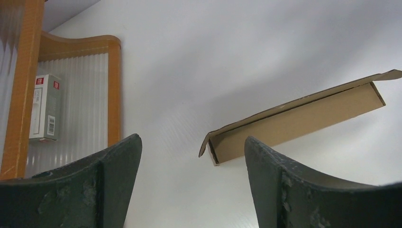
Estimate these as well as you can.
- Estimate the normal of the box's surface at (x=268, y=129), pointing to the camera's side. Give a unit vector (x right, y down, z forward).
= x=-0.02, y=-0.01, z=-1.00
